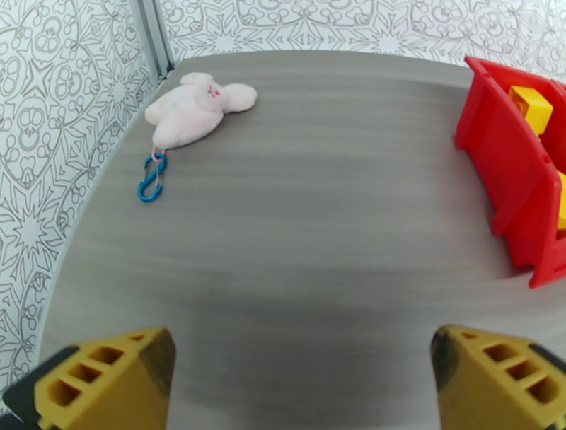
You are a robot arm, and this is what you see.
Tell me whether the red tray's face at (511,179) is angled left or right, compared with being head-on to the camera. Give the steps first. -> Normal (right, down, forward): (-0.98, 0.06, 0.18)
Result: Left.
